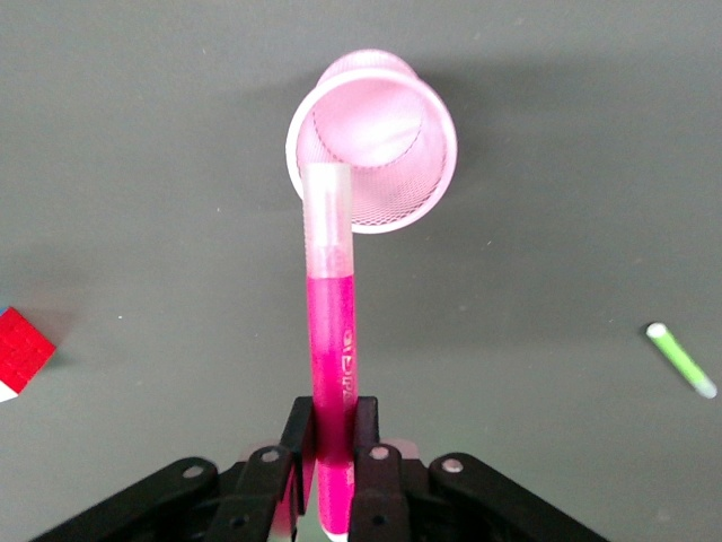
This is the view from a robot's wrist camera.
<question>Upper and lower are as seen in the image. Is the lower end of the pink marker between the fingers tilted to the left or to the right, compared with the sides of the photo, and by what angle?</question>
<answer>2° right</answer>
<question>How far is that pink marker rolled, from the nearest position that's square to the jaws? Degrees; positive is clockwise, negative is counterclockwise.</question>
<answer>0</answer>
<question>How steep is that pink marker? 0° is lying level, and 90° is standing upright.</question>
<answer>23°</answer>
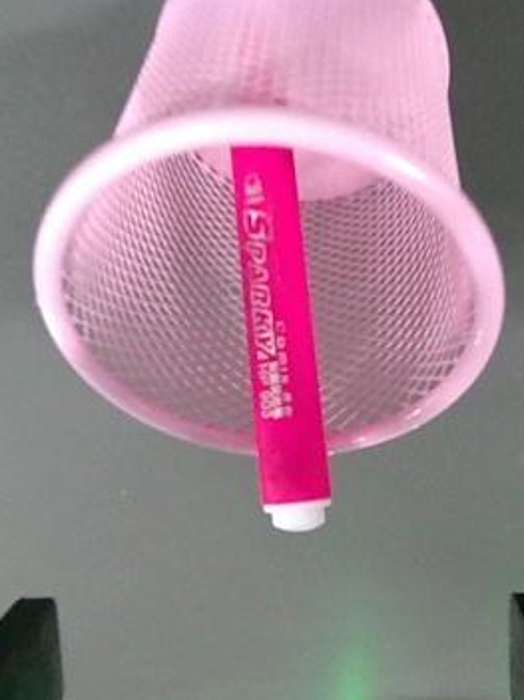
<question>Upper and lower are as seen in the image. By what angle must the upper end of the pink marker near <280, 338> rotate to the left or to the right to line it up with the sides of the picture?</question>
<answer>Turn it 5° right</answer>
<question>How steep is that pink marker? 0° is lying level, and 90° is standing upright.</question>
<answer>48°</answer>
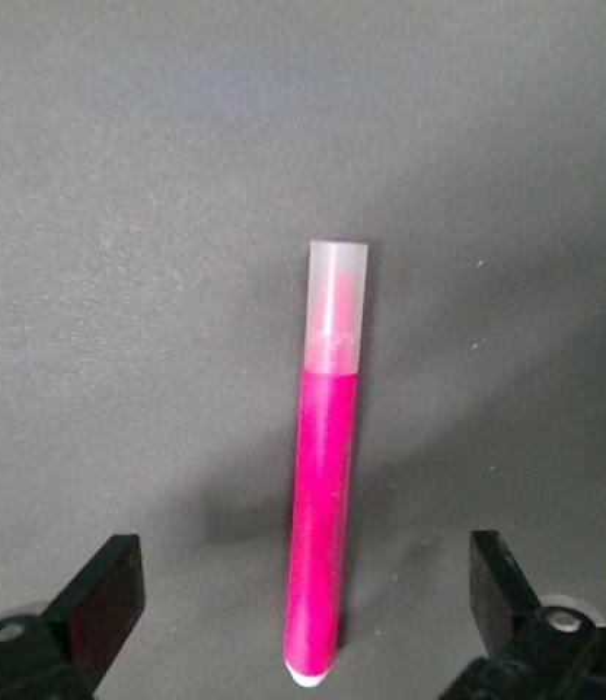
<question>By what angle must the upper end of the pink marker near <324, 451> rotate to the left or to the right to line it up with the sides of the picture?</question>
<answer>Turn it 4° left</answer>
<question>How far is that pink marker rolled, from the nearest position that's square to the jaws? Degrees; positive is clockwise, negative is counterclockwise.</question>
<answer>5</answer>
